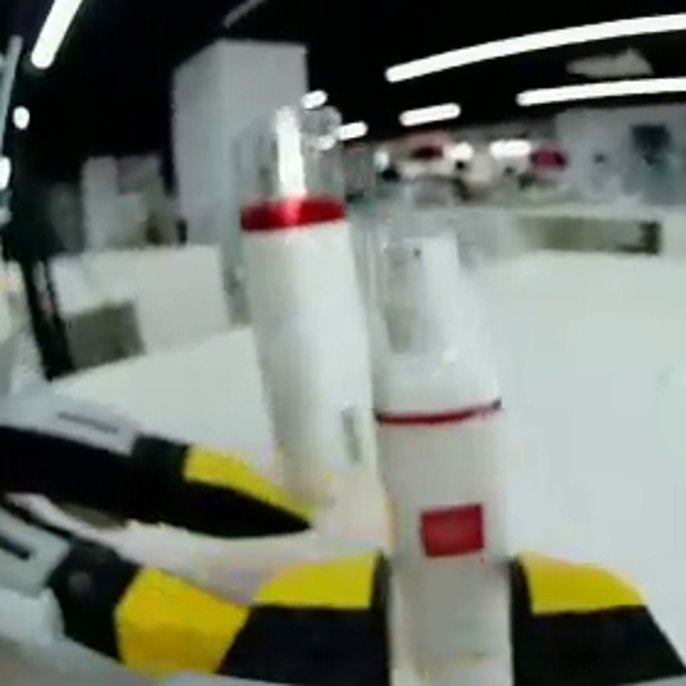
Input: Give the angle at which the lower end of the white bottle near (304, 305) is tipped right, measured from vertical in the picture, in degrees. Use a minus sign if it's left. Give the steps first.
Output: Ends: lower (338, 501); upper (284, 109)
Result: 8
